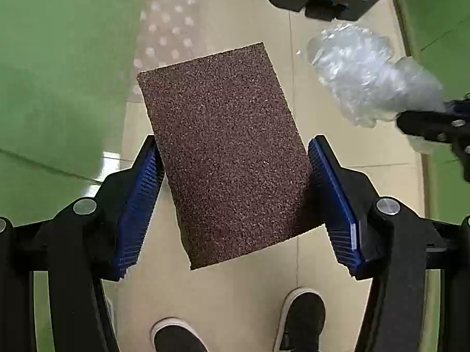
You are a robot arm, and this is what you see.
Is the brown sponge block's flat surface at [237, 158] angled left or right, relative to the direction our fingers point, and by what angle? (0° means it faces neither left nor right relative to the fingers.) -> 7° right
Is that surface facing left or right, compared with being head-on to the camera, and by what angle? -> 7° right
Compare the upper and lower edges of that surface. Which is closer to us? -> the lower edge
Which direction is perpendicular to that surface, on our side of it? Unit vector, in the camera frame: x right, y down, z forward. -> x=0.11, y=-0.09, z=-0.99
